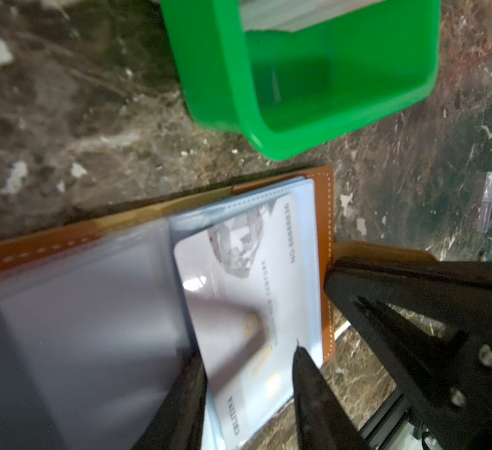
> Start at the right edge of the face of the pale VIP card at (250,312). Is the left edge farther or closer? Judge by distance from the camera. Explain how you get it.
Normal (right, down, forward): [0.60, 0.15, -0.79]
Result: closer
